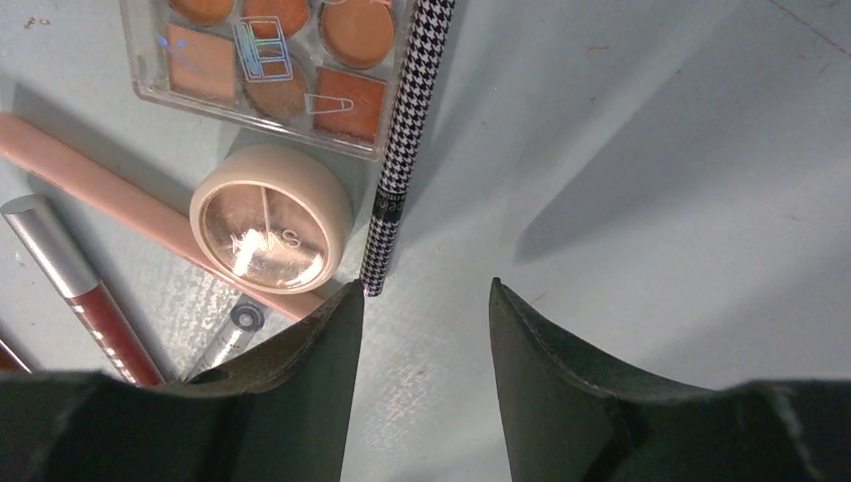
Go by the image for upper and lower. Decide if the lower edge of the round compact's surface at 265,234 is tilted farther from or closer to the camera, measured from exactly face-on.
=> Farther
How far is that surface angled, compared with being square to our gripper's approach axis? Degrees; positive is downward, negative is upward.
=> -19
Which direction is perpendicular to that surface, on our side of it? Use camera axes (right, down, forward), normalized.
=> (-0.07, 0.54, -0.84)
